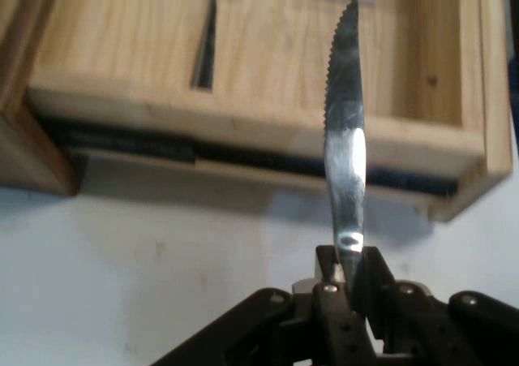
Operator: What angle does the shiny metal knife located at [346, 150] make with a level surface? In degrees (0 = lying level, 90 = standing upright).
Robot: 18°.
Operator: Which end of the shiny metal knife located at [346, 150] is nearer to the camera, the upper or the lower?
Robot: Lower.
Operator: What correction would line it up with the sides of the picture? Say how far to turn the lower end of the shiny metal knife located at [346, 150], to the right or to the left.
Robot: Turn it 1° left.
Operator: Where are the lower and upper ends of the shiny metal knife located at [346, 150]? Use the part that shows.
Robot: [348, 290] and [344, 1]
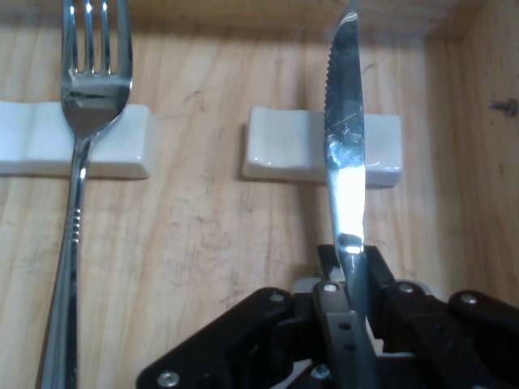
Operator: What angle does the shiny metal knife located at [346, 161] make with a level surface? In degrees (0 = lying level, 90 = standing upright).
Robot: 4°.
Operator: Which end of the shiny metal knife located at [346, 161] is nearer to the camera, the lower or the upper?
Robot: Lower.
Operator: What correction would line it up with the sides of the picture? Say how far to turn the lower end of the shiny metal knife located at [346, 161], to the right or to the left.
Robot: Turn it 2° left.
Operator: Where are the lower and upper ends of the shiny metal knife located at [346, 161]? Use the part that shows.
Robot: [351, 313] and [341, 1]
